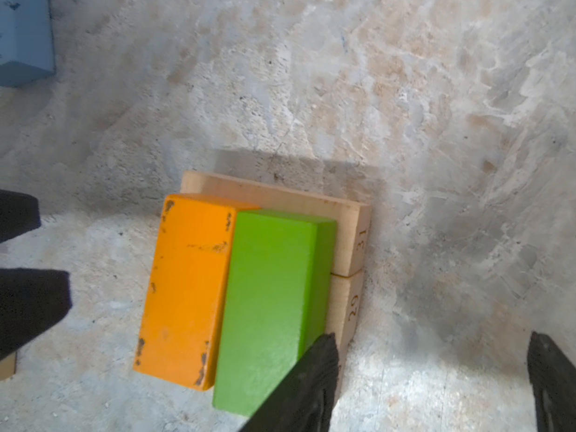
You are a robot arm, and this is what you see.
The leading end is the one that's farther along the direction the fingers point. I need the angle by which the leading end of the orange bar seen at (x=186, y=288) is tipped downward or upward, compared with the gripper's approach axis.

60° upward.

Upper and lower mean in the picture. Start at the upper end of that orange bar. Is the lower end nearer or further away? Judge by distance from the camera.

Further away.

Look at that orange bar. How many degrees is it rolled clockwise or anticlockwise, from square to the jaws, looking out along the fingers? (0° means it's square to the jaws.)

8° clockwise.

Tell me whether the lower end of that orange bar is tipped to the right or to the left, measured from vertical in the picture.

To the left.

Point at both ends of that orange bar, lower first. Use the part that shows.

(x=170, y=397) and (x=199, y=194)

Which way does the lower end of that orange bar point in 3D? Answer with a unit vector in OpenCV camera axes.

(-0.11, 0.99, 0.11)

